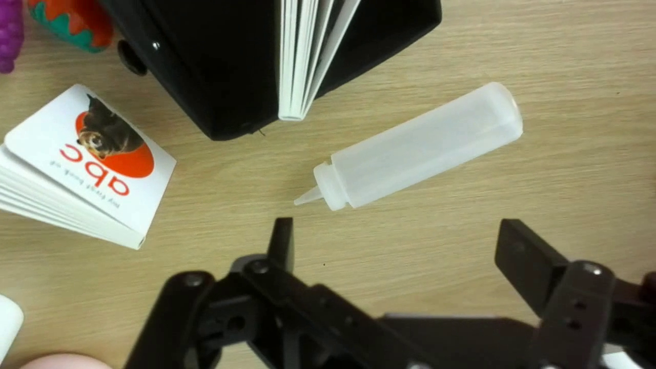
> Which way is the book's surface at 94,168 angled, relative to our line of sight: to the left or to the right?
Right
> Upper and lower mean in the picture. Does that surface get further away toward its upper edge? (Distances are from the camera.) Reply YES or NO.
YES
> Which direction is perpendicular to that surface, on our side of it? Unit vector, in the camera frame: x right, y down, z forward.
x=0.79, y=-0.56, z=-0.25
